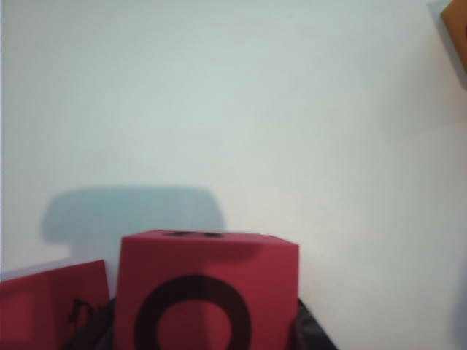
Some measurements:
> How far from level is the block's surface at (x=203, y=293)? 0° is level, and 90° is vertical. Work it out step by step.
Normal (right, down, forward): (0.07, -0.02, -1.00)
Up: (-0.02, -0.17, -0.98)
Result: 10 degrees
